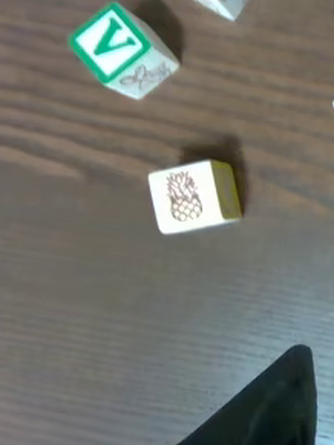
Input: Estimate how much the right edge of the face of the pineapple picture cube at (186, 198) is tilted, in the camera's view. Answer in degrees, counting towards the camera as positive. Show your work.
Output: Normal (right, down, forward): (-0.42, 0.03, -0.91)
Result: 23
